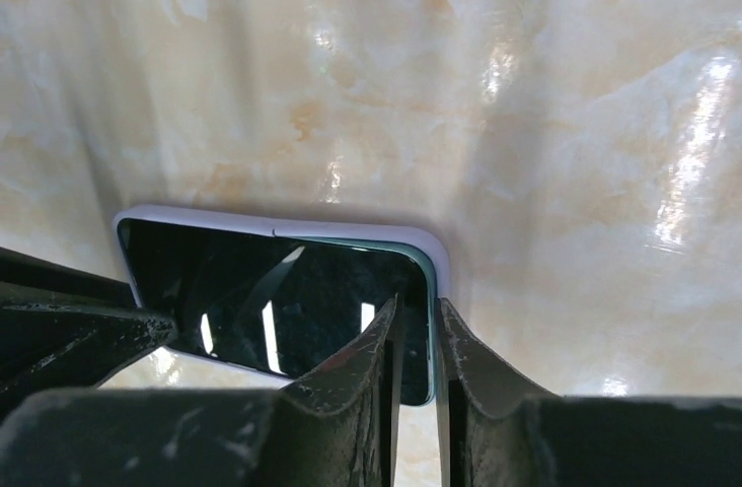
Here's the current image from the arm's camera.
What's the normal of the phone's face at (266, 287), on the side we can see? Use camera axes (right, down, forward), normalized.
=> [-0.42, 0.40, -0.82]
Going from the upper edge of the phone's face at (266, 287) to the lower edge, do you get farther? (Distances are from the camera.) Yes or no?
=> Yes
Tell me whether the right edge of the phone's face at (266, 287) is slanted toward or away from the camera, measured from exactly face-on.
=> Toward
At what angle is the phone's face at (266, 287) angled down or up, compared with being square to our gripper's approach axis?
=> Up by 24 degrees
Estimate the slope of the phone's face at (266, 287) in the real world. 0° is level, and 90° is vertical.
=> 1 degree
